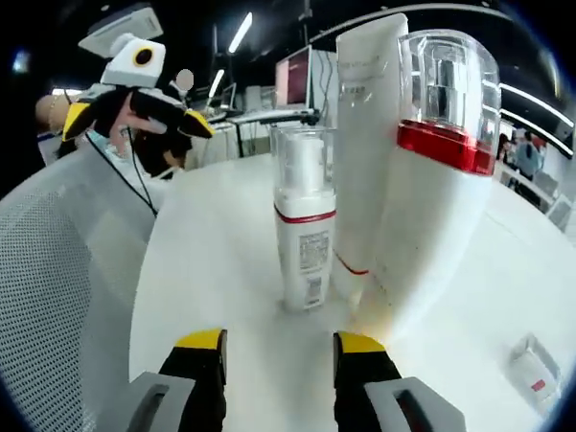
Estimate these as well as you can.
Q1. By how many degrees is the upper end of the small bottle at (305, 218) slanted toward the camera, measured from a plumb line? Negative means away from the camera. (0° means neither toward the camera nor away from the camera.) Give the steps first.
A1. Ends: upper (300, 128); lower (306, 310)
Axis, lower to upper (right, down, forward): x=-0.06, y=-0.92, z=-0.40
Up: x=-0.04, y=-0.87, z=-0.50
Result: -6

